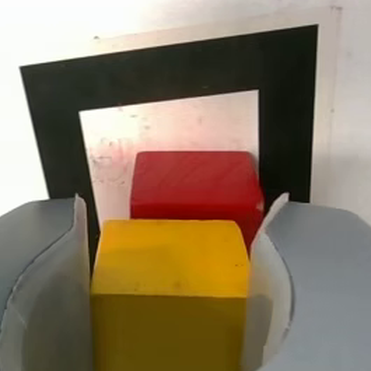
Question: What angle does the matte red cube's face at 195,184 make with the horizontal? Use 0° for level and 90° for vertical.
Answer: 89 degrees

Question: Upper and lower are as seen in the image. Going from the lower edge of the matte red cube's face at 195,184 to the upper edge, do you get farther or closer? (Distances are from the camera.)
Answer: farther

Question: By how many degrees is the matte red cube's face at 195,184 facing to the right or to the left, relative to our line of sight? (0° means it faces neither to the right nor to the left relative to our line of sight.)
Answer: right by 5 degrees

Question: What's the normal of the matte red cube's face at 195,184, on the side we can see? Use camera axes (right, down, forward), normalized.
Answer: [0.03, -0.89, -0.45]

